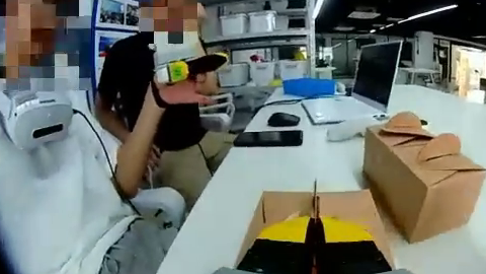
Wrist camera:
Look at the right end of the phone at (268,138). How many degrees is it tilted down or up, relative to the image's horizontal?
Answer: up by 1°
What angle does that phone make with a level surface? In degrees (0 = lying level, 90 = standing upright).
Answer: 0°
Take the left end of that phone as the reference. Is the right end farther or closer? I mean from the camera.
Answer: closer
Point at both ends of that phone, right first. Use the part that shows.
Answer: (302,137) and (234,139)
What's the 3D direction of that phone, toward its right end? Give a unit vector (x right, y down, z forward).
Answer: x=0.96, y=-0.02, z=-0.29
